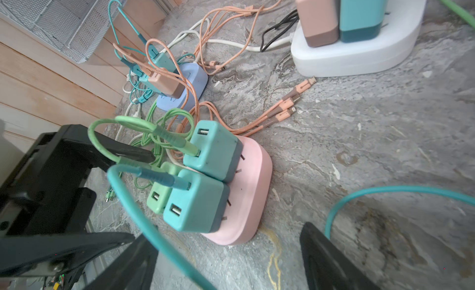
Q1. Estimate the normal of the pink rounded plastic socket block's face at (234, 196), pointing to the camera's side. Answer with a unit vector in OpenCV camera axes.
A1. x=-0.51, y=-0.37, z=-0.78

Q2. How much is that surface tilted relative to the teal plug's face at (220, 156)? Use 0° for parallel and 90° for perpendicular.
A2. 88 deg

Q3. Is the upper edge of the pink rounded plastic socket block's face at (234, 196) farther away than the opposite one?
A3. yes

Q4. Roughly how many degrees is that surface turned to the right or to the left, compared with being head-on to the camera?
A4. 32 deg left

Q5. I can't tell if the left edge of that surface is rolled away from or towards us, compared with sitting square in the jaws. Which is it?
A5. away

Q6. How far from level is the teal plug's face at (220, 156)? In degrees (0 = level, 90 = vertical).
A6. 89 deg

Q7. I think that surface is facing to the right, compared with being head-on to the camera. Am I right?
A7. yes

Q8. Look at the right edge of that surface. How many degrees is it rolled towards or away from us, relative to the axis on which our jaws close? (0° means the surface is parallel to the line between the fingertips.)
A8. 46 deg away

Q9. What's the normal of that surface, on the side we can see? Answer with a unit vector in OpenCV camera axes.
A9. x=0.77, y=0.14, z=-0.62

